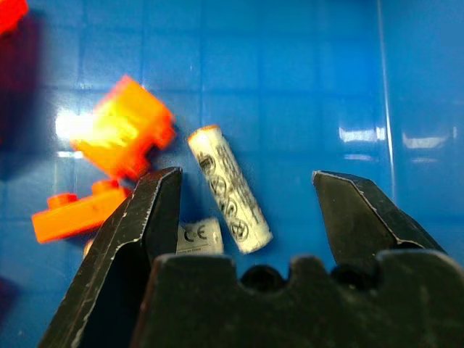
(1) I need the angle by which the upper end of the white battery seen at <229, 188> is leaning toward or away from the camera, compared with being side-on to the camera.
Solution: Away from the camera by 4°
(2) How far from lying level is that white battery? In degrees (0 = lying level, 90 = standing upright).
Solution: 1°
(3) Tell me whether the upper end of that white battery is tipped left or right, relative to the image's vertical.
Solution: Left
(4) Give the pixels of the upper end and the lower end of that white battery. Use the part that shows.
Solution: <201, 128> and <258, 248>
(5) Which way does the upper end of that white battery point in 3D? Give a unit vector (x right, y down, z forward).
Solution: (-0.43, -0.90, 0.11)
